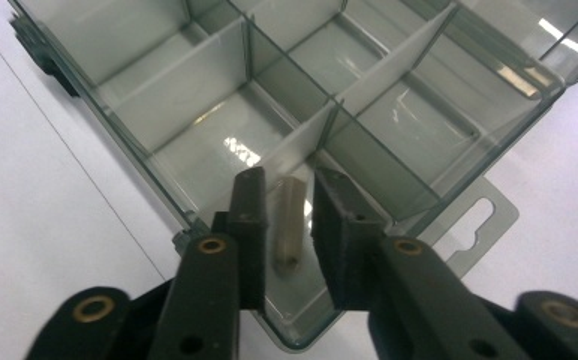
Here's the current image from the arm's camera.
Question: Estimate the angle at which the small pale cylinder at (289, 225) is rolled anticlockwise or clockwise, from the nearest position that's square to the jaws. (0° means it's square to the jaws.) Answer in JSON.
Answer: {"direction": "clockwise", "degrees": 6}

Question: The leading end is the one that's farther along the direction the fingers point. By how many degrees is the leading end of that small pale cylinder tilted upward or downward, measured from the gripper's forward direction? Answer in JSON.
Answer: {"direction": "up", "degrees": 50}

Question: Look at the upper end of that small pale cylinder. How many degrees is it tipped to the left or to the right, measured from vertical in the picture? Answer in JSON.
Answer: {"direction": "right", "degrees": 3}

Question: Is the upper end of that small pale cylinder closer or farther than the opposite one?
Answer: farther

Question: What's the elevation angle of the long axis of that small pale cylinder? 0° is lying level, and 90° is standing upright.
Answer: 5 deg

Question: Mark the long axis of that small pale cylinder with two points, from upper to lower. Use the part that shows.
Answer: (291, 176) and (286, 275)

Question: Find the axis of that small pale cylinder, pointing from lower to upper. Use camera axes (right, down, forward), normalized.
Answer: [0.05, -0.93, 0.37]

